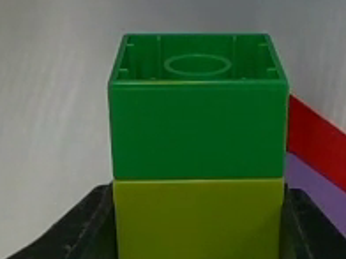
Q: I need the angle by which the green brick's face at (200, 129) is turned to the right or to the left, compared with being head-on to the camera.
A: 0 degrees
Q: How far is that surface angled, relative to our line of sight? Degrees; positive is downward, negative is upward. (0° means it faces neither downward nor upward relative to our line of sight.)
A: 21
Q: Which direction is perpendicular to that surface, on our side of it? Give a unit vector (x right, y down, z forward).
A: (-0.04, 0.35, -0.93)
